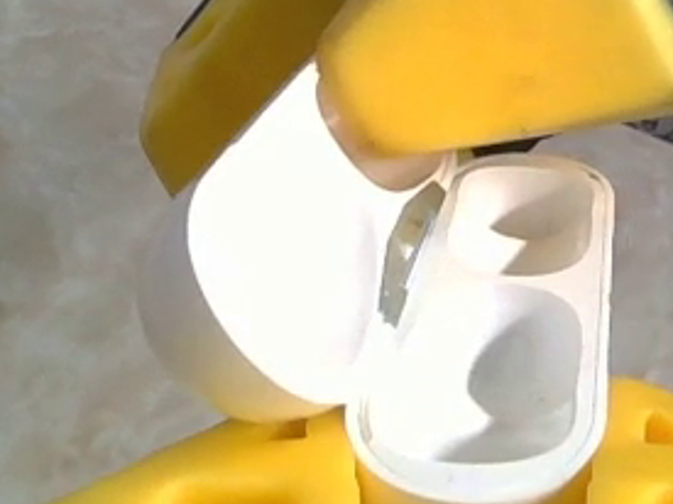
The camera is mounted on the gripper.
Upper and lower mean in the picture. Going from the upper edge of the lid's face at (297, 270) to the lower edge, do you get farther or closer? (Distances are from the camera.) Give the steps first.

Normal (right, down, forward): (0.72, -0.43, -0.55)
Result: closer

